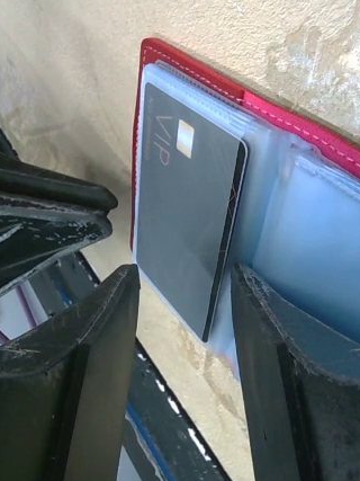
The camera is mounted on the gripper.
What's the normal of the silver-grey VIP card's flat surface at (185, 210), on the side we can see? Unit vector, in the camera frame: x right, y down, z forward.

(-0.81, 0.30, -0.50)

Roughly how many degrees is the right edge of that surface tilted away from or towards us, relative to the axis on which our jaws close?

towards by 53 degrees

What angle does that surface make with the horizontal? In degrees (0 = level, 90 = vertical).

1 degree

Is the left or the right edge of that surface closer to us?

right

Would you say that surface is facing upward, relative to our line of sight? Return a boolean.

false

